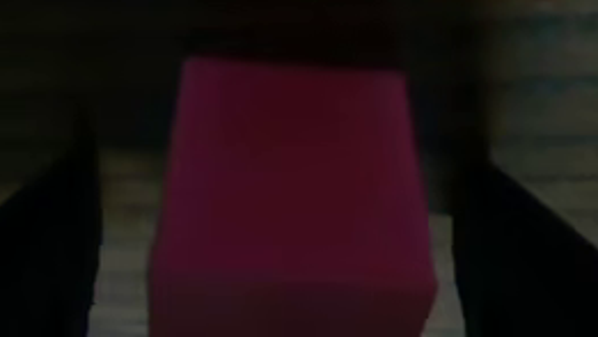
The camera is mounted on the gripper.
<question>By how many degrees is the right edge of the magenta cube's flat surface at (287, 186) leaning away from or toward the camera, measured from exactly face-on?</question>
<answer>7 degrees away</answer>
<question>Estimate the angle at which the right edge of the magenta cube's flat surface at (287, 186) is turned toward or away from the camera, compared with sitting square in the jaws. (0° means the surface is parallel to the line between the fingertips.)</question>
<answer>6 degrees away</answer>
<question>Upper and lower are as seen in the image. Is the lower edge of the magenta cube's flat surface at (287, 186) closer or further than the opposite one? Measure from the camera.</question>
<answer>closer</answer>
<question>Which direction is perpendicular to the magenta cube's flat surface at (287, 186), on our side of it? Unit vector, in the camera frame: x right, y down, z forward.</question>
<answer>[0.11, -0.60, -0.79]</answer>
